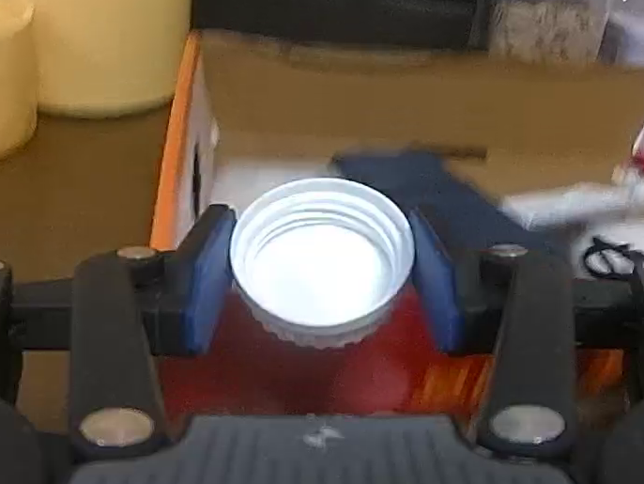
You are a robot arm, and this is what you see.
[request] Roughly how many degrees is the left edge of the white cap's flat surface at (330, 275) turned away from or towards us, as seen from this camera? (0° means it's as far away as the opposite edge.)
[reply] 0°
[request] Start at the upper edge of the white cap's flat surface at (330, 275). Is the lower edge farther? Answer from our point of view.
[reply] No
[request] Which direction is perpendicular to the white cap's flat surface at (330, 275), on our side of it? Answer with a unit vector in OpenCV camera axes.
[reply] [-0.01, -0.50, -0.87]
